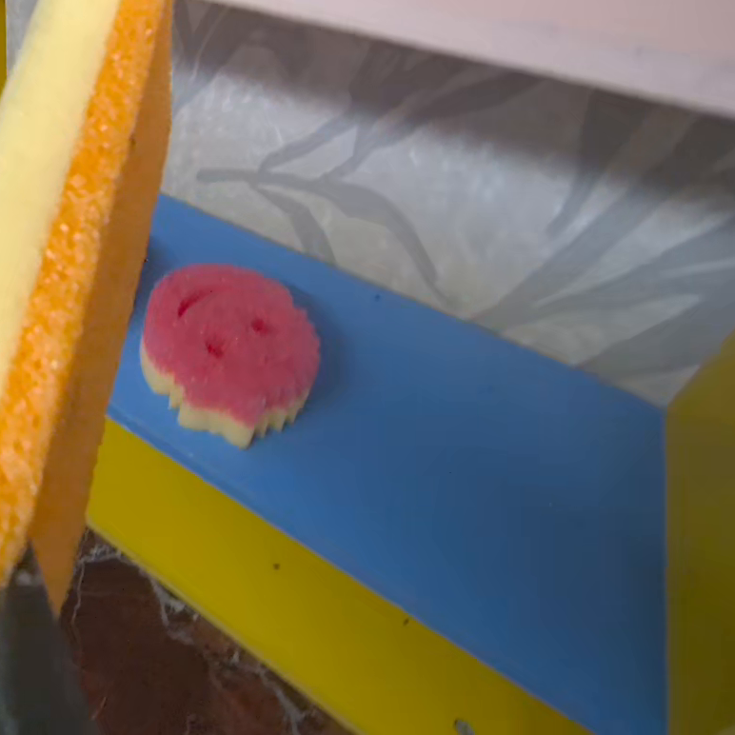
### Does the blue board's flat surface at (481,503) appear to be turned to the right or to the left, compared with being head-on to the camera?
Right

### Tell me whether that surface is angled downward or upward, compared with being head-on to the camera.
Up

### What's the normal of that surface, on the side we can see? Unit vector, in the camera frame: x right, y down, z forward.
x=0.31, y=-0.65, z=-0.70

